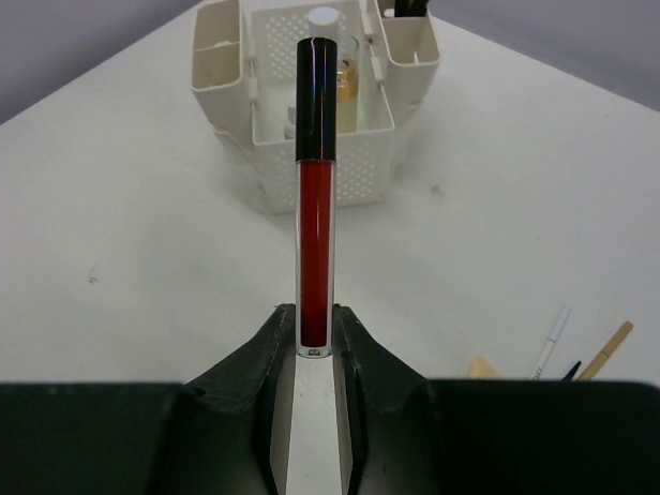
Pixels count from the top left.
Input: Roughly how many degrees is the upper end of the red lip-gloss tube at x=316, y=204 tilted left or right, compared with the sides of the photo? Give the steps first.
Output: Ends: upper x=316, y=38; lower x=316, y=357
Result: 0°
